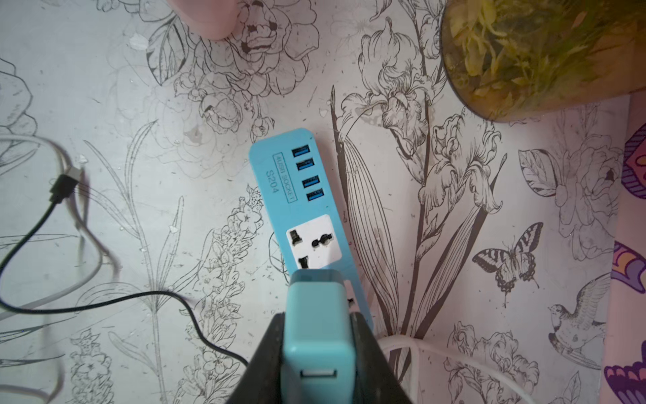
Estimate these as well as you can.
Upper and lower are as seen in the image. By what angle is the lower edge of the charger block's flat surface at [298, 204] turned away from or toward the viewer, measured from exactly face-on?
2° away

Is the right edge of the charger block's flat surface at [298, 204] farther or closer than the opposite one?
Farther

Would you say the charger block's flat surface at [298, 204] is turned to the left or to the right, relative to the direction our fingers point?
Right

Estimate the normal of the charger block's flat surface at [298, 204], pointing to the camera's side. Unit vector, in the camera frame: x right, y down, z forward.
(0.24, 0.03, -0.97)

